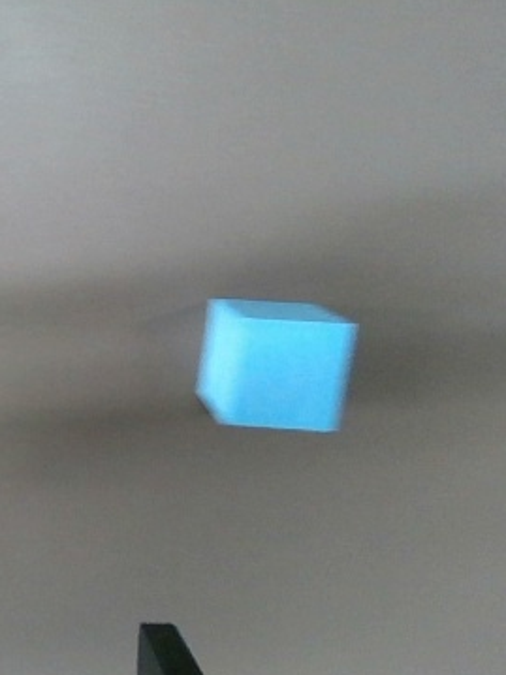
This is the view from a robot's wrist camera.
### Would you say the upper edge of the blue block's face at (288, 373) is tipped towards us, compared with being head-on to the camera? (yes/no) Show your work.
Normal (right, down, forward): [0.23, 0.15, -0.96]
Result: yes

